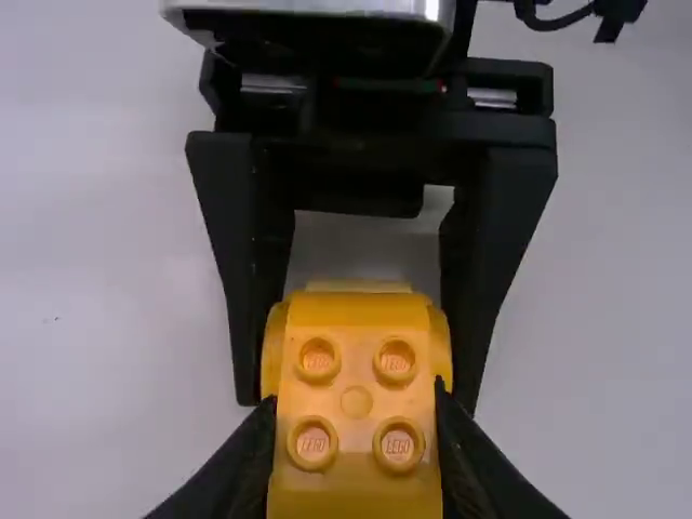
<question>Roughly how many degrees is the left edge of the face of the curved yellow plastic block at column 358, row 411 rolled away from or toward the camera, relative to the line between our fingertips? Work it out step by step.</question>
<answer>Normal (right, down, forward): x=-0.04, y=-0.46, z=-0.89
Line between the fingertips: x=1.00, y=-0.01, z=-0.03
Result: away from the camera by 1 degree</answer>
